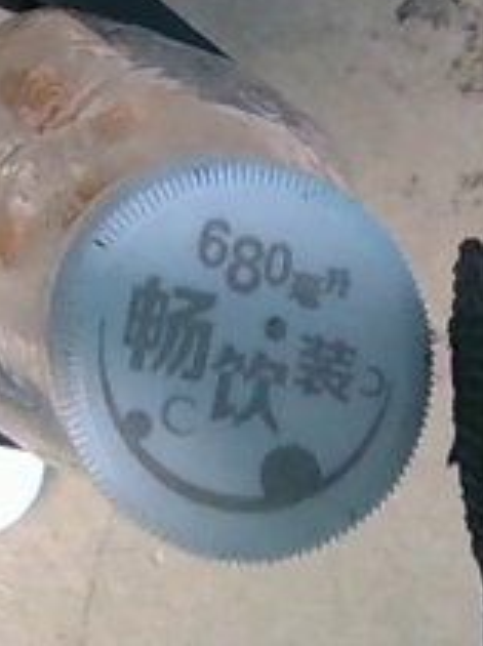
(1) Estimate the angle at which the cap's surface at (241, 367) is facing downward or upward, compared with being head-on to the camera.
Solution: down by 13 deg
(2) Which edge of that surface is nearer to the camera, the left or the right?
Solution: left
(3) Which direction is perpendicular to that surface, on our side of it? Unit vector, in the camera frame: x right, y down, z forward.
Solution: x=0.18, y=0.19, z=-0.97
